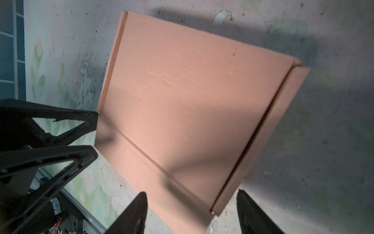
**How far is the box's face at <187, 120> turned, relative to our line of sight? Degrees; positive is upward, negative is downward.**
-1

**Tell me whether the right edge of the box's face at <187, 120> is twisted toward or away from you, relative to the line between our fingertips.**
toward me

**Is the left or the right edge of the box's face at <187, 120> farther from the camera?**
the left edge

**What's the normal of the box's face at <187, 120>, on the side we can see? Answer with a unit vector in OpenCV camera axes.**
(-0.46, 0.00, -0.89)

